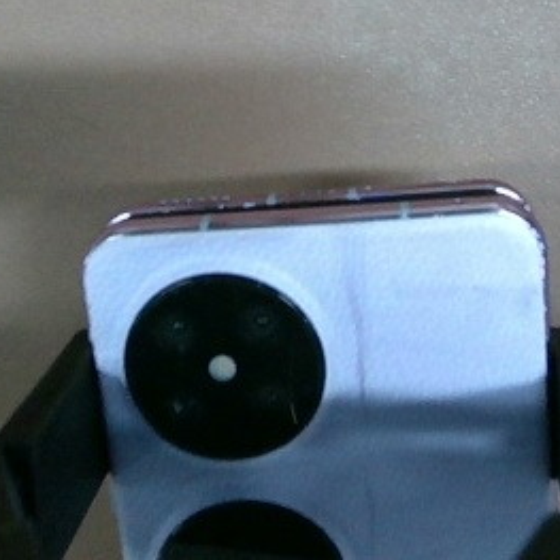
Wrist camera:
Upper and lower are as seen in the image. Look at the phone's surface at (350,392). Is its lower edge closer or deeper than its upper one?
Deeper.
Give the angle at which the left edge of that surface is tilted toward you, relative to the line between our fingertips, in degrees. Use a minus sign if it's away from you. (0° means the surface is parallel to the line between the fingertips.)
2
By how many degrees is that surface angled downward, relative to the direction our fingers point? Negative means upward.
2
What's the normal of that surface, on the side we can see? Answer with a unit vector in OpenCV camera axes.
[-0.08, 0.41, -0.91]
